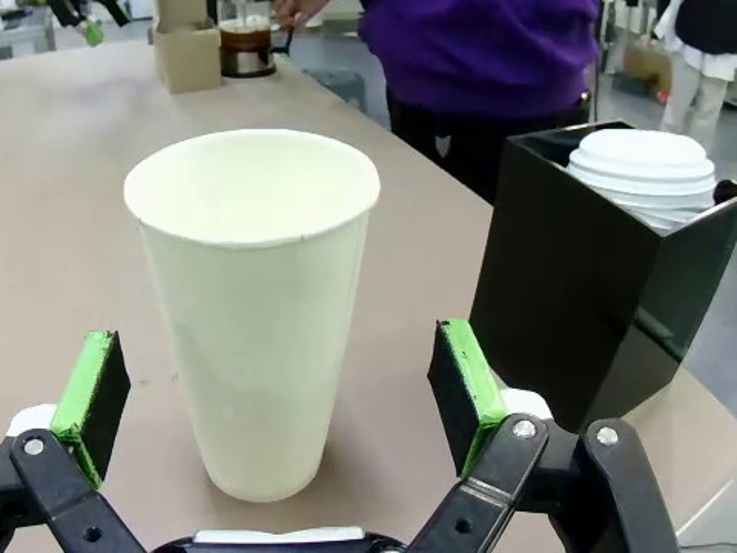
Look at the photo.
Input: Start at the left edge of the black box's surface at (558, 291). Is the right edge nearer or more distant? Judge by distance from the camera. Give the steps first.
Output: Normal (right, down, forward): x=-0.88, y=0.24, z=-0.42
Result: nearer
